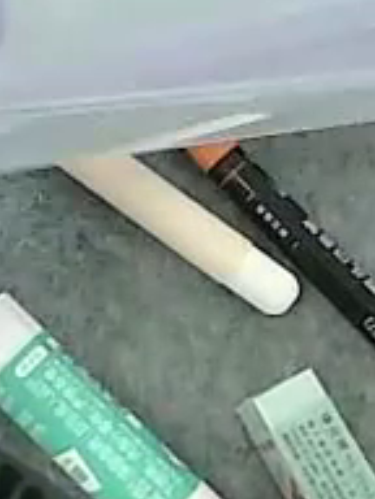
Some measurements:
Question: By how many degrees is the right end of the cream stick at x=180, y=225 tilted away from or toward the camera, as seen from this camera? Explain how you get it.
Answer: Ends: right x=293, y=305; left x=71, y=147
Axis, left to right (right, down, forward): [0.81, 0.59, -0.05]
Result: toward the camera by 4 deg

